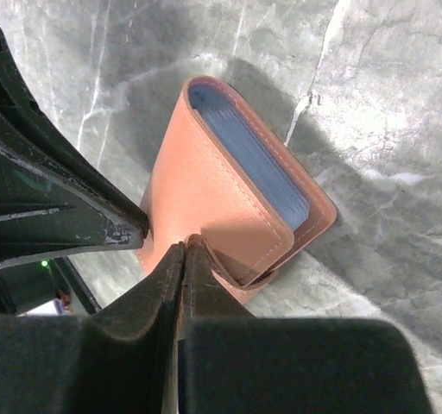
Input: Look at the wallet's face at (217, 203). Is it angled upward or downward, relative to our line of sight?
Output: Down.
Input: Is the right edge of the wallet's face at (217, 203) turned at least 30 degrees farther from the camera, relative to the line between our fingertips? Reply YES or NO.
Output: NO
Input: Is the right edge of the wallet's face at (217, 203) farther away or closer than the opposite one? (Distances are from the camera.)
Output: Closer.
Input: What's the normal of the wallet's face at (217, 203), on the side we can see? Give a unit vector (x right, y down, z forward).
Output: [-0.73, 0.25, -0.64]
